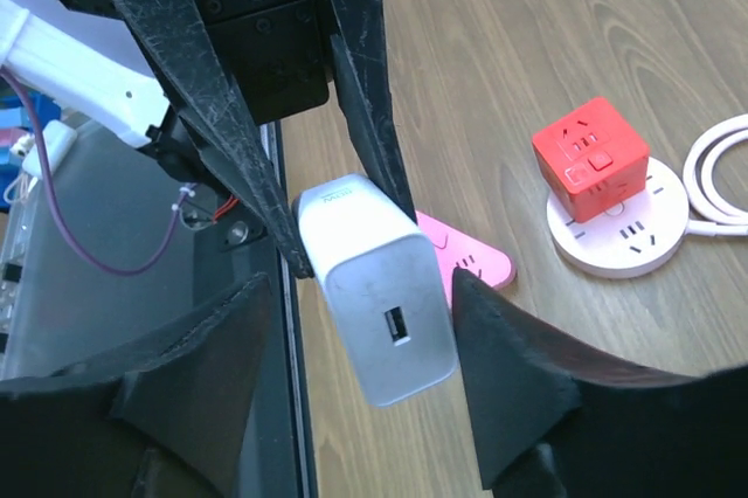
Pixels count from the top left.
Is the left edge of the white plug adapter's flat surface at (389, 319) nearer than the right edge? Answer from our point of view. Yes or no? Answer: yes
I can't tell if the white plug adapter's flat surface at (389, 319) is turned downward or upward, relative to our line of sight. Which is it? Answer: down
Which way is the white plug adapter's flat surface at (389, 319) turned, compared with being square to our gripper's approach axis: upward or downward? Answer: up
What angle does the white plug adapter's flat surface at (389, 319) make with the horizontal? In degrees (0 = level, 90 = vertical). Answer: 58°
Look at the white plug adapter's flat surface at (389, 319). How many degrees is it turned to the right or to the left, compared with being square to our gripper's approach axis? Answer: 18° right
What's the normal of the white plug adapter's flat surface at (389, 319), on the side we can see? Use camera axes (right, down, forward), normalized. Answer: [0.27, 0.36, -0.90]
